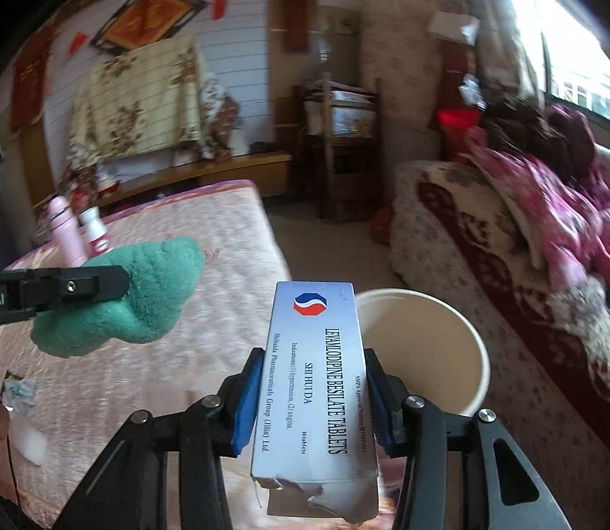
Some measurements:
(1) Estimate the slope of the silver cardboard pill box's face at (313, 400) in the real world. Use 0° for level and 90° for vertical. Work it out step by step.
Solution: Normal (right, down, forward): [-0.01, -0.83, -0.55]
Up: [-0.04, -0.83, -0.56]
Result: 2 degrees
